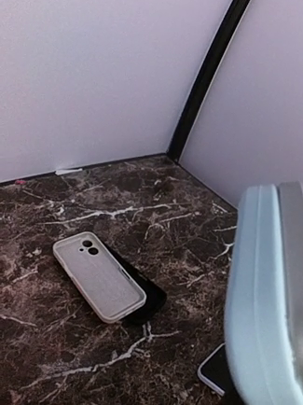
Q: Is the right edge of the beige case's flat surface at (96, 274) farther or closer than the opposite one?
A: farther
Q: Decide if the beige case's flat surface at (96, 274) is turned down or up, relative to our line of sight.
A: up
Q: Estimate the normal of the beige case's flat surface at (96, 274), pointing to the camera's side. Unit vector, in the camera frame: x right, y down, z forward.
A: (0.25, -0.82, -0.51)
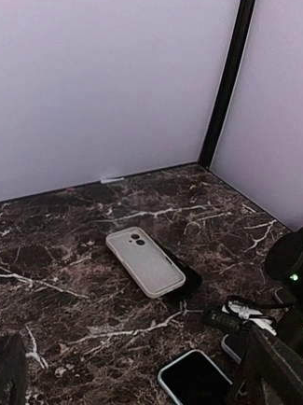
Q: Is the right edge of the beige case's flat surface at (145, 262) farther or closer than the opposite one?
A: farther
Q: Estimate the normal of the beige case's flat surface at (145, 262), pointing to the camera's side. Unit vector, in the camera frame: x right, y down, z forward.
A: (0.17, -0.82, -0.54)
